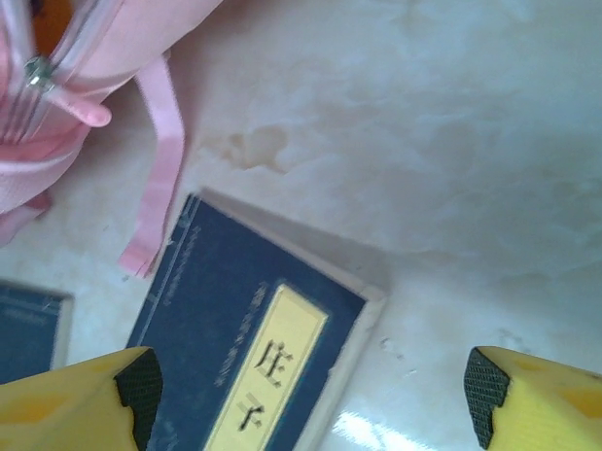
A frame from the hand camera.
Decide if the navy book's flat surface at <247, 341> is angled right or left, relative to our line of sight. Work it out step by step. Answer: Normal (right, down, forward): [-0.54, -0.16, -0.83]
Result: Left
